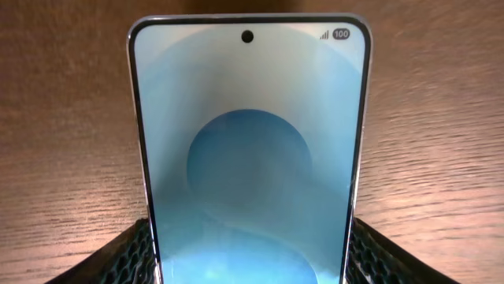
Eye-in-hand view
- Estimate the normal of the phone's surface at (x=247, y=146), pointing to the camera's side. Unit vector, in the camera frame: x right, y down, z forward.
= x=-0.03, y=0.25, z=-0.97
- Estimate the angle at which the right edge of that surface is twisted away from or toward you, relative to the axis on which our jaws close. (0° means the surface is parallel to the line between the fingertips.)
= 1 degree toward.
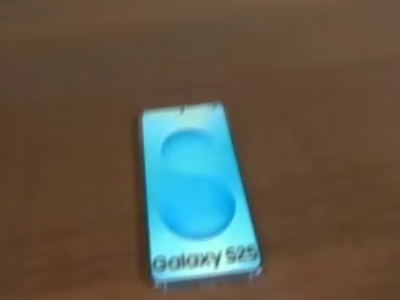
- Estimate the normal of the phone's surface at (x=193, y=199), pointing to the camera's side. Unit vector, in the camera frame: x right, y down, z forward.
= x=-0.02, y=-0.68, z=-0.74
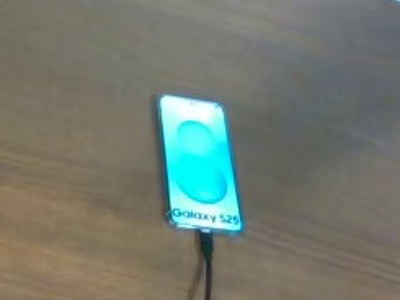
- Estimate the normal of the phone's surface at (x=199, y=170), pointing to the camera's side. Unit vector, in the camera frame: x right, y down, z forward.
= x=0.46, y=-0.57, z=-0.68
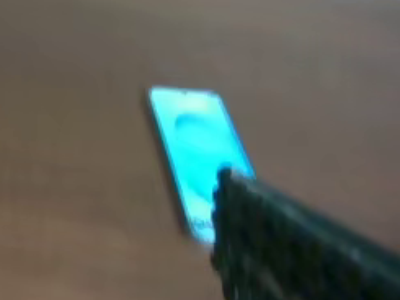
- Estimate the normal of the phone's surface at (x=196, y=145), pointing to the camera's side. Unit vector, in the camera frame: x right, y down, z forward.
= x=0.38, y=-0.59, z=-0.72
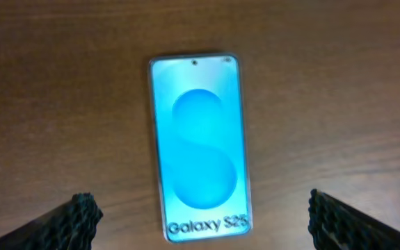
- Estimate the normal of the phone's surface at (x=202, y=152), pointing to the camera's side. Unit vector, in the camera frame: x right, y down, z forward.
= x=0.05, y=0.04, z=-1.00
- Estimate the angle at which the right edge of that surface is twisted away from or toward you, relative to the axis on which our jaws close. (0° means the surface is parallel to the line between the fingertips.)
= 5 degrees away.
